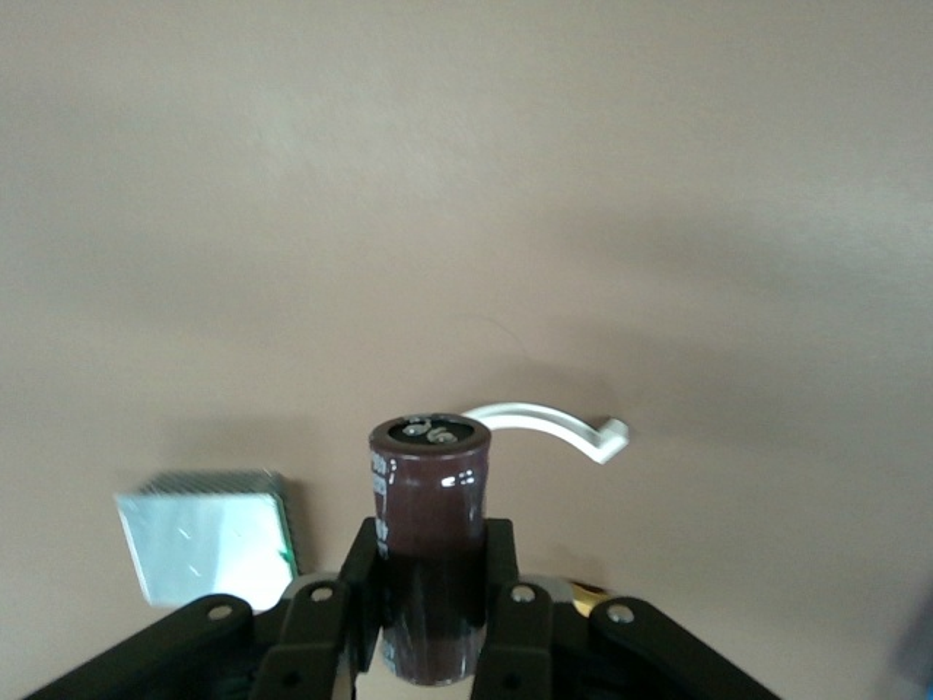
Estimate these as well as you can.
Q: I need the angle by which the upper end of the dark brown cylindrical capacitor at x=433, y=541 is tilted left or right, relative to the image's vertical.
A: 1 degree left
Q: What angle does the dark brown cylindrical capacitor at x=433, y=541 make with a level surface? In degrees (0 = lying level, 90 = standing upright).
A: 8 degrees
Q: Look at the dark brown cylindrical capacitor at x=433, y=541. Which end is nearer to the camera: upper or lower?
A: The upper end
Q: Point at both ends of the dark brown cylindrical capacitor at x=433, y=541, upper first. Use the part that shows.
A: x=431, y=414 and x=435, y=685
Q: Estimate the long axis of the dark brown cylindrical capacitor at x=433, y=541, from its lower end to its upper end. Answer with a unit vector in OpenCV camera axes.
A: [0.00, -0.99, -0.12]
